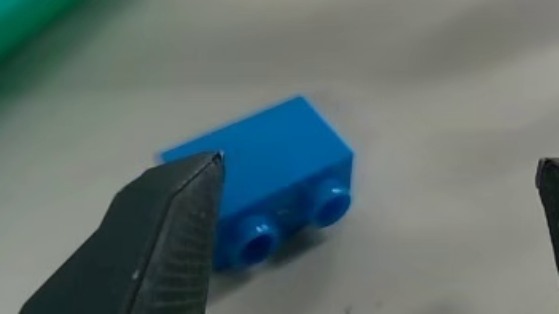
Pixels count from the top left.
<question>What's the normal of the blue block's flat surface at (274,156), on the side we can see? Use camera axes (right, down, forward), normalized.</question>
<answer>(-0.14, -0.68, -0.72)</answer>
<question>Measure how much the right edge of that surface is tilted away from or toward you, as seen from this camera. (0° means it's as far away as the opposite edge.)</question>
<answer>11 deg toward me</answer>
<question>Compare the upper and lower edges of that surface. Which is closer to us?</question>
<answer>the lower edge</answer>
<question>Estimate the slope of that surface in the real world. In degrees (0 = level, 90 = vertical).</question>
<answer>4 deg</answer>
